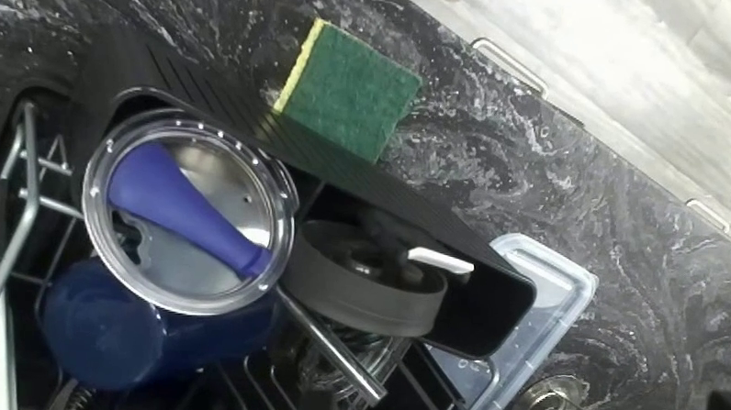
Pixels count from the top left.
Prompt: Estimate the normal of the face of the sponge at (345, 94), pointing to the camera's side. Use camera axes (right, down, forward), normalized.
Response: (0.34, 0.39, -0.85)

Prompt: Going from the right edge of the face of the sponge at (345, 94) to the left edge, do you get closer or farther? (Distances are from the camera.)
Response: Closer.

